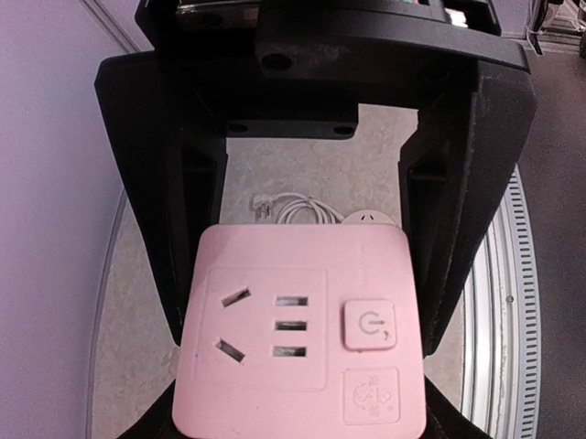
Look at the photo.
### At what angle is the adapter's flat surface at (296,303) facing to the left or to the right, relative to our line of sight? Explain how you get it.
Normal (right, down, forward): (-0.06, -0.53, -0.84)
Result: left by 3 degrees

